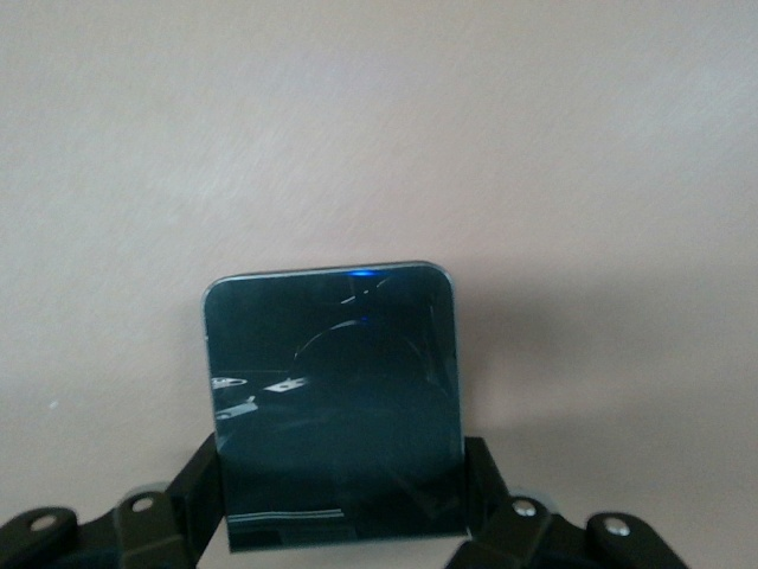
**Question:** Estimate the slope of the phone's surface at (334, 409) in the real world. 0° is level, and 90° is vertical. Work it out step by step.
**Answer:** Normal (right, down, forward): (-0.01, 0.02, -1.00)
Up: (-0.01, 0.05, -1.00)
Result: 2 deg

